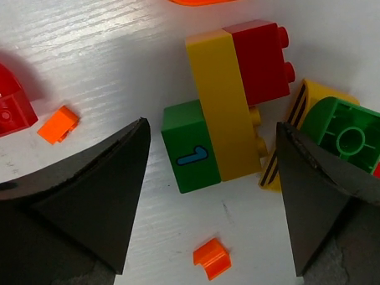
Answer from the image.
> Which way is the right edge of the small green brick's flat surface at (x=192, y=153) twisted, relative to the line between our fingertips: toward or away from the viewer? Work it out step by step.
Normal (right, down, forward): (0.04, 0.43, -0.90)
Line between the fingertips: (0.99, 0.02, -0.11)
Result: Away.
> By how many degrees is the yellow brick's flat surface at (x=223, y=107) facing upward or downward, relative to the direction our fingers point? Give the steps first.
Normal (right, down, forward): (0.03, 0.40, -0.91)
Fingers: (0.07, -0.86, 0.50)
Result: Up by 36°.
